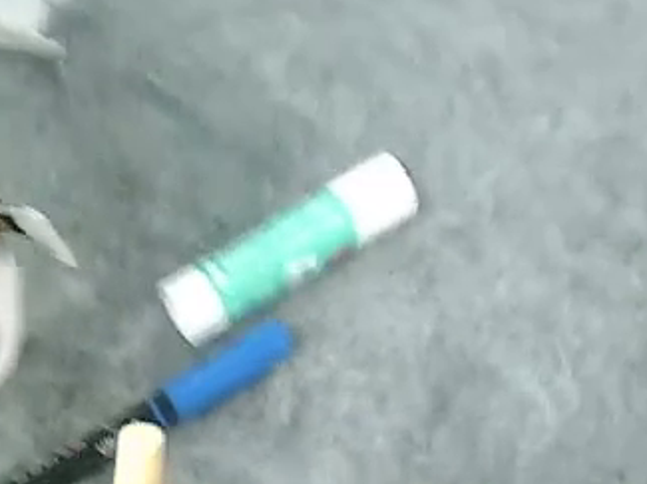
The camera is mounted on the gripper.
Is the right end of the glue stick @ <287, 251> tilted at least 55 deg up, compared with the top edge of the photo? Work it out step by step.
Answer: Ends: right <408, 176>; left <173, 322>
Result: nope
